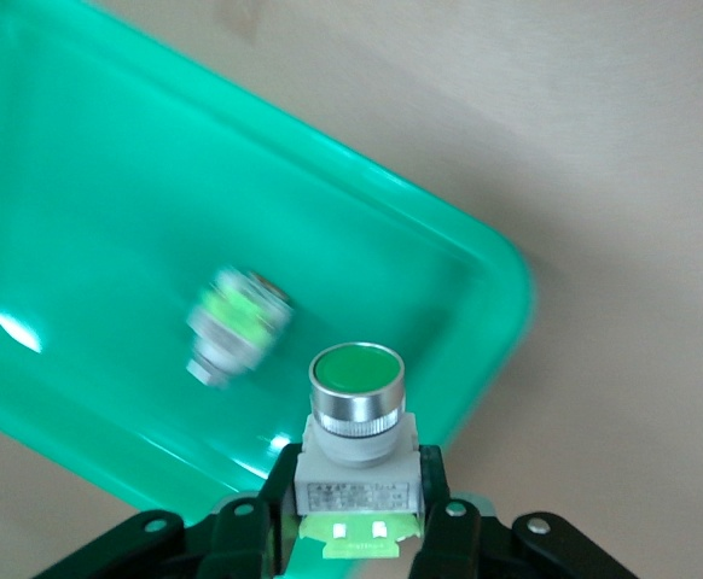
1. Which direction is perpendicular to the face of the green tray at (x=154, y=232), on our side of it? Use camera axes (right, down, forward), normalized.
(-0.26, 0.34, -0.91)
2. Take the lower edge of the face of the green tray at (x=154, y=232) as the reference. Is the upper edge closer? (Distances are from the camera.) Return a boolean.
true
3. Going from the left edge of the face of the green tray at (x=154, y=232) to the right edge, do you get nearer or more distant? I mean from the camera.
nearer
